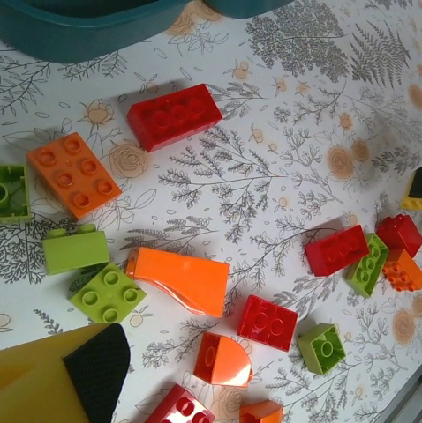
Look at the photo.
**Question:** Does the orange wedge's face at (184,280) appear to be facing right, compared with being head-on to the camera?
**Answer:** yes

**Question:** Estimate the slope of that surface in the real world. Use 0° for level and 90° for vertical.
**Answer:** 1°

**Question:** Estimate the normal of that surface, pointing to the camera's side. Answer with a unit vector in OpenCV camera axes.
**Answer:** (0.39, -0.18, -0.90)

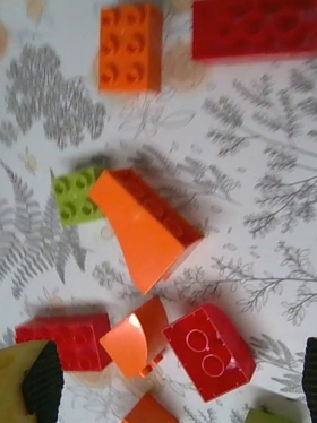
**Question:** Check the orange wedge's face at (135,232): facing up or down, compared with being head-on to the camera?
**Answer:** down

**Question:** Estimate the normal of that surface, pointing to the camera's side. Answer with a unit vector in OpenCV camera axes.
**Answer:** (-0.42, 0.15, -0.90)

